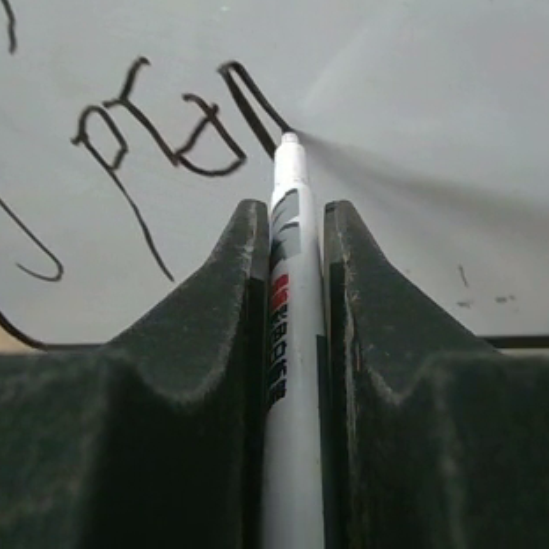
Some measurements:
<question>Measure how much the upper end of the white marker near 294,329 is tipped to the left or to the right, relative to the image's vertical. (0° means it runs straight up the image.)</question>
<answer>0 deg</answer>
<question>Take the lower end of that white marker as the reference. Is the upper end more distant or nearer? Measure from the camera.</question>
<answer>more distant</answer>
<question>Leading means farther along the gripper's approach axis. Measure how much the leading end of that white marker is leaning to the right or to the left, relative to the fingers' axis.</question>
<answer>left by 1 deg</answer>
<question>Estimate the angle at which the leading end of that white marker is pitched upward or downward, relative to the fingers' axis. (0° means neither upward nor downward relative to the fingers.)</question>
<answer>down by 27 deg</answer>
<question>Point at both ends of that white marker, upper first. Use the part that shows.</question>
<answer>294,134 and 295,548</answer>
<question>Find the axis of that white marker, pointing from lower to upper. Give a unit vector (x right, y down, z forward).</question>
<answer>x=0.02, y=-0.50, z=0.86</answer>
